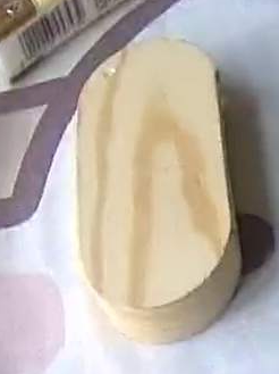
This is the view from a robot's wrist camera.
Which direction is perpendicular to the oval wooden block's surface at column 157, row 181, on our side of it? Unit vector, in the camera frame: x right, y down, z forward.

(-0.24, -0.55, -0.80)

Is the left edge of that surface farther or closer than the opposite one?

farther

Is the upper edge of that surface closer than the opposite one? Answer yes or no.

no

